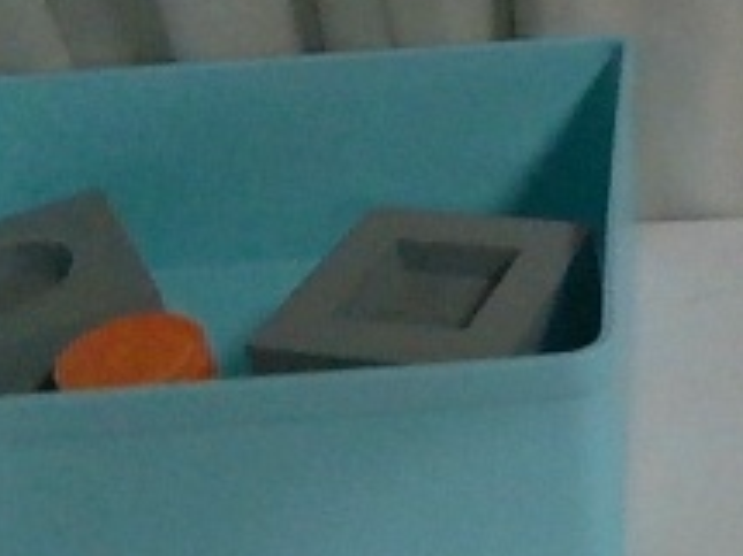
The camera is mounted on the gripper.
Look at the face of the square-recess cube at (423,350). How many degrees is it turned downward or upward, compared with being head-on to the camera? Upward by 56 degrees
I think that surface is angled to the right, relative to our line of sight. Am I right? Nope
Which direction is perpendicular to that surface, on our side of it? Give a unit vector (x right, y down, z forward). x=-0.15, y=-0.85, z=-0.51
